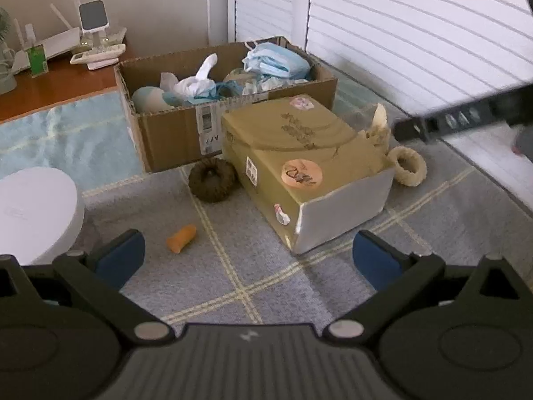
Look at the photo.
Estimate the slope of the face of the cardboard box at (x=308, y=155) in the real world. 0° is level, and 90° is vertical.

1 degree

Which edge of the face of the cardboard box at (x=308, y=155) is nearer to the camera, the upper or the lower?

lower

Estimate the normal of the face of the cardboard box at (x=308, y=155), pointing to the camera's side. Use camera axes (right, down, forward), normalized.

[0.05, -0.68, -0.73]

